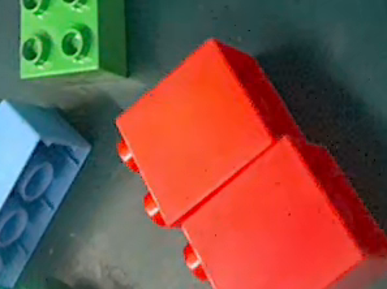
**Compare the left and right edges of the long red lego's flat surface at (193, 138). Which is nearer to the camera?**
the right edge

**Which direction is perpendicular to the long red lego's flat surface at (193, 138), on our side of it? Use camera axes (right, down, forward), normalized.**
x=-0.42, y=-0.08, z=-0.90

